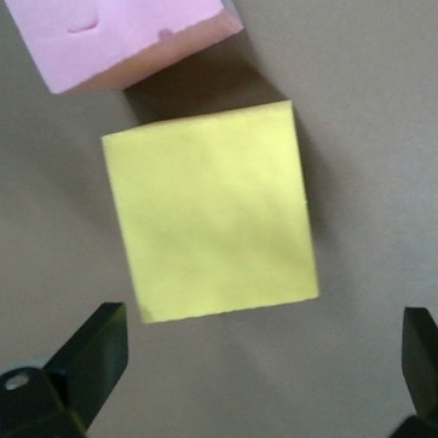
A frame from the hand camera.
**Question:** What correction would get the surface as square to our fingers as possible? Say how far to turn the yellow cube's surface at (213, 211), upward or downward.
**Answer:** Turn it 3° up

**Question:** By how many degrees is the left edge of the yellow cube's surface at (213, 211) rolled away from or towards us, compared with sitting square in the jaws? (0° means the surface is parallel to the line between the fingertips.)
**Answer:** 0°

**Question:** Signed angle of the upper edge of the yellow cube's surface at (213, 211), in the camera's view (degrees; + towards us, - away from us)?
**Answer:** 15

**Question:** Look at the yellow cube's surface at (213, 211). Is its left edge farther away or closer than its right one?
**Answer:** Farther away

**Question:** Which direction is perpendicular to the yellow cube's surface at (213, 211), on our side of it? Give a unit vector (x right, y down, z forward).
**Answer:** [-0.15, 0.27, -0.95]

